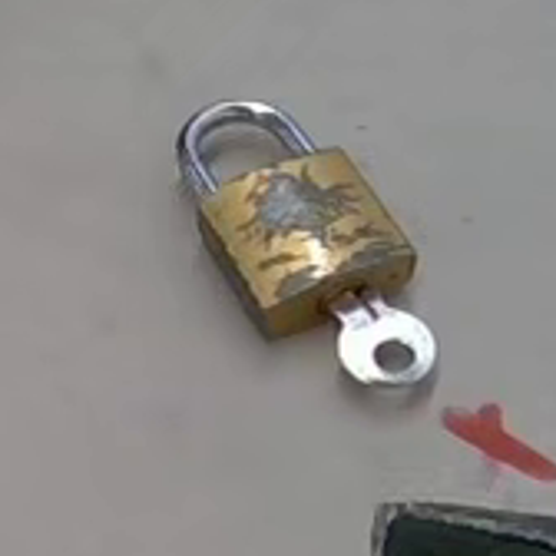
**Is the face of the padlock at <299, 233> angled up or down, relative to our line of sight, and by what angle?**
41 deg up

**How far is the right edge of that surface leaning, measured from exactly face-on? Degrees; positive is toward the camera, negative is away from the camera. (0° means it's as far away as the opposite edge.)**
-5

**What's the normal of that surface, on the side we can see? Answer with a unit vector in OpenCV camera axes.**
(0.06, -0.63, -0.77)

